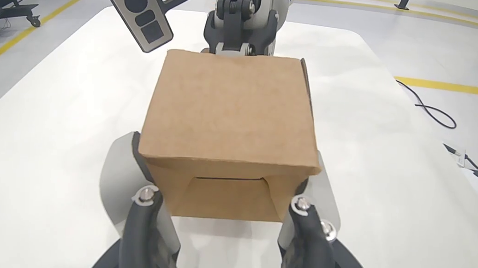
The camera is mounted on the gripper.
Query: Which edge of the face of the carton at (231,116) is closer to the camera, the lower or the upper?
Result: Lower
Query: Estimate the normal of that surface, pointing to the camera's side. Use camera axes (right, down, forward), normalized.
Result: [0.07, -0.62, -0.78]
